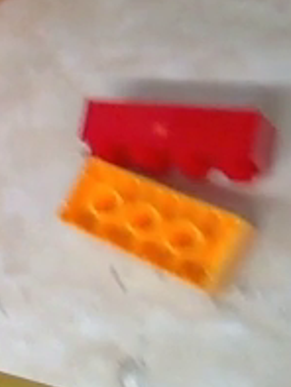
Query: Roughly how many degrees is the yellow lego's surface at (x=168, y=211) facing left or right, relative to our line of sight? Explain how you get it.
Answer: Normal (right, down, forward): x=-0.34, y=-0.08, z=-0.94
Result: Left by 19 deg
